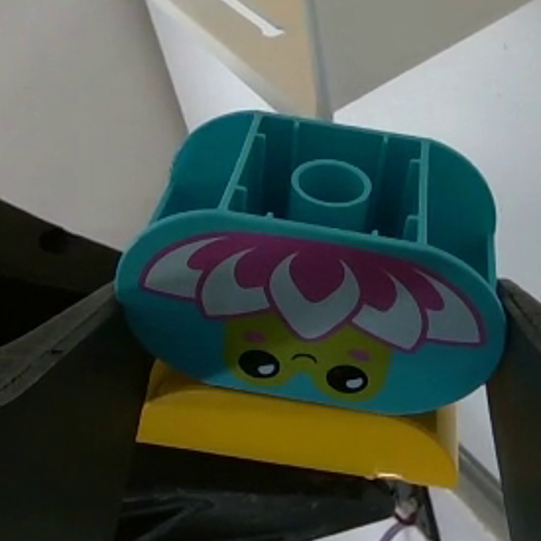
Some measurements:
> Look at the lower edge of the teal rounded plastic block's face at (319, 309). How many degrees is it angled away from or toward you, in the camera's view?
away by 44 degrees
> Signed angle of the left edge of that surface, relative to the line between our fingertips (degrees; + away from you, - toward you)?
6
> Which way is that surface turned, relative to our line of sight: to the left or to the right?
left
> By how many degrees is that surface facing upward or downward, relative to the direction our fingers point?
up by 15 degrees
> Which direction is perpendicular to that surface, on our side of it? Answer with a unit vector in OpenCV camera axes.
[-0.18, 0.65, -0.74]
